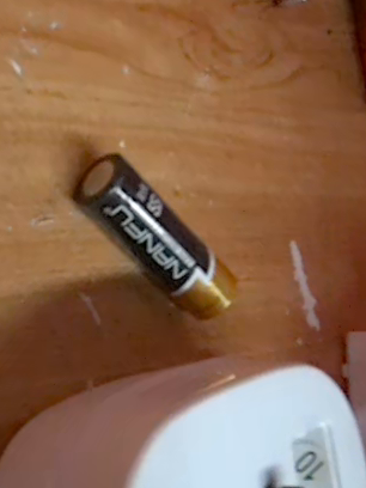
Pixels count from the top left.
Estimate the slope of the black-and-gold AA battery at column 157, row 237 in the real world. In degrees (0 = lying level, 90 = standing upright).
0 degrees
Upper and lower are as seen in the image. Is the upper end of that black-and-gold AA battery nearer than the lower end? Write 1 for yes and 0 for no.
1
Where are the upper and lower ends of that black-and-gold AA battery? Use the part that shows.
column 91, row 165 and column 224, row 311
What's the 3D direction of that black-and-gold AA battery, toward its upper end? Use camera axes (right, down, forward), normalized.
x=-0.55, y=-0.59, z=-0.58
